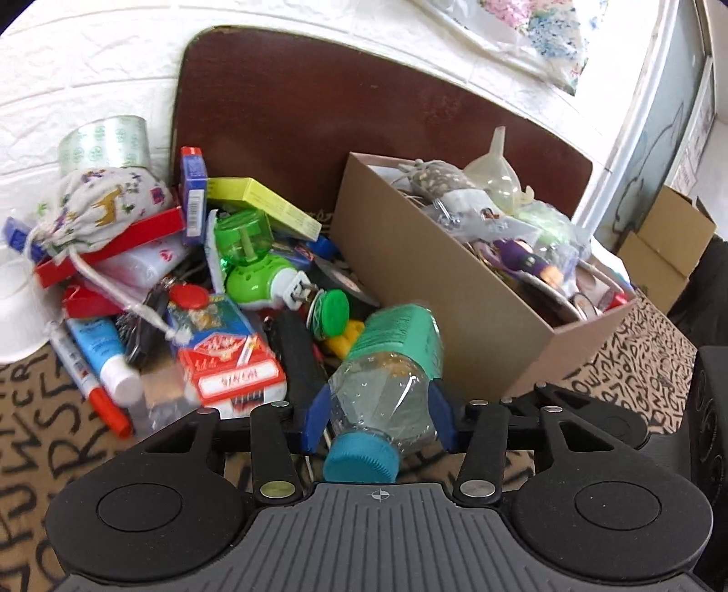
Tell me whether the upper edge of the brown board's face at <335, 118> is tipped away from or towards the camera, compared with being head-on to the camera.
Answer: towards
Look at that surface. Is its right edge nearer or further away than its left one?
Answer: further away
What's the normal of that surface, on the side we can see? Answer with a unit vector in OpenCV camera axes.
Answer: x=0.47, y=0.60, z=-0.65
